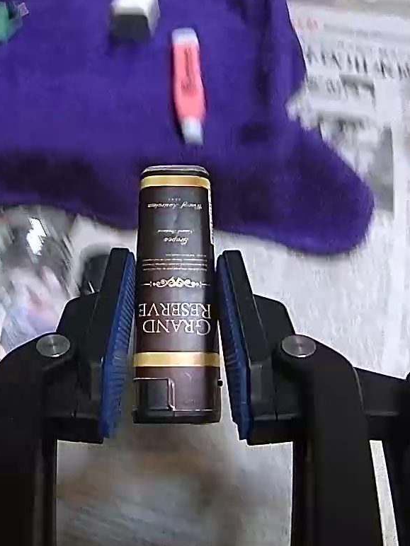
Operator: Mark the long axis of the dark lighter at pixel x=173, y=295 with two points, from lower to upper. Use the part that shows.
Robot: x=175, y=424 and x=172, y=165
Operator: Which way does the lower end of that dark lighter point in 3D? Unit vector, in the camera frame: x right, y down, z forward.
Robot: (0.04, 0.94, -0.34)
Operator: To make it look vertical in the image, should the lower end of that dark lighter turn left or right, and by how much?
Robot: turn it left by 1°
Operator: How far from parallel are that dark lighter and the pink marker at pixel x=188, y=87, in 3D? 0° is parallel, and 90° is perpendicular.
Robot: 2°
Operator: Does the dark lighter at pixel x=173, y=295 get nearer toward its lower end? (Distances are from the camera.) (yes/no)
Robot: yes
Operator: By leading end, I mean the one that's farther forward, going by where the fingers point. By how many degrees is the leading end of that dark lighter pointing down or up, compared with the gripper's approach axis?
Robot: up by 39°
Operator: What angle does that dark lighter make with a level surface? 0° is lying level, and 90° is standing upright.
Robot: 3°
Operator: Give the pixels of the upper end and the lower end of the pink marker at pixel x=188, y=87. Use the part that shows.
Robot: x=183, y=28 and x=192, y=145
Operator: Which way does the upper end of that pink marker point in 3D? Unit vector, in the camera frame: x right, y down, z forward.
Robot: (-0.06, -0.93, 0.37)
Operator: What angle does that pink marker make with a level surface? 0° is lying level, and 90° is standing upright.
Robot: 2°
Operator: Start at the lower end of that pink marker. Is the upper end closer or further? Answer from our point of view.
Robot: further
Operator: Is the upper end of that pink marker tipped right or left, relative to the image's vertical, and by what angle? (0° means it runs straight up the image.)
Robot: left by 4°
